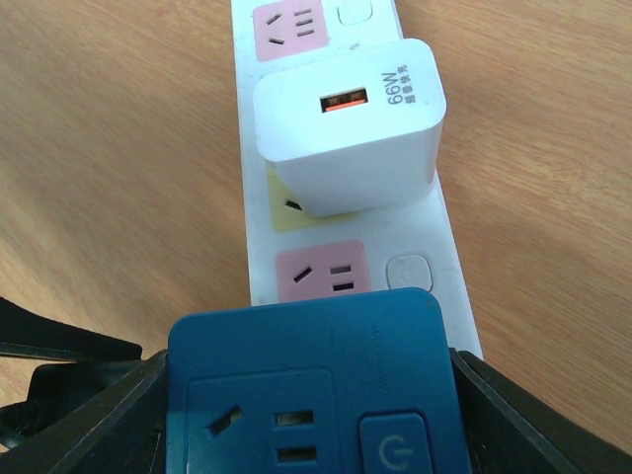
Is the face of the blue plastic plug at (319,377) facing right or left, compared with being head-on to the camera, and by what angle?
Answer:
Left by 8°
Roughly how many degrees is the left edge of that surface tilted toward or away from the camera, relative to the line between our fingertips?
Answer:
Away from the camera by 8°
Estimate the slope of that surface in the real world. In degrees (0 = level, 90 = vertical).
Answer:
4°
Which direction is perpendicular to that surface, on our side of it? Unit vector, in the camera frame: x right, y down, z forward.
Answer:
x=-0.15, y=-0.26, z=-0.95
